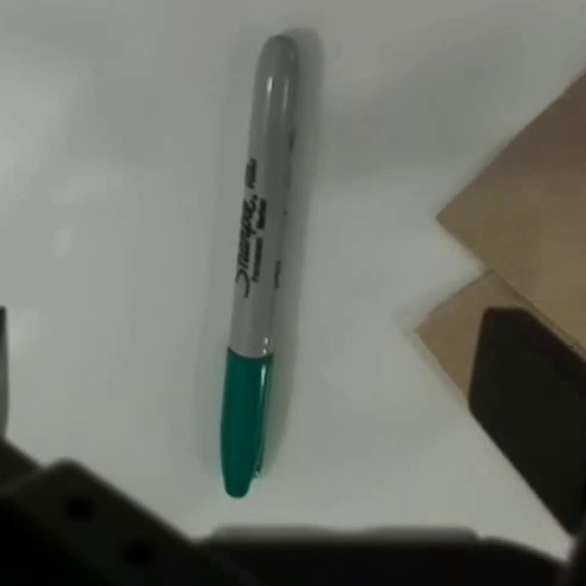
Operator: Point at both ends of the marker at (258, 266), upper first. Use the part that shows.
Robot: (279, 35) and (238, 497)
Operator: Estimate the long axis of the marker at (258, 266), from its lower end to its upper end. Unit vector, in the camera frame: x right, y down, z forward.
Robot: (0.10, -0.91, -0.41)
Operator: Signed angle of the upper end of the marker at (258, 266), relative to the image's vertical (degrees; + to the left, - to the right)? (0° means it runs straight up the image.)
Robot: -5
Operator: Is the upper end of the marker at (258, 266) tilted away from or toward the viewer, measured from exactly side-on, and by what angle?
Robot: 24° toward
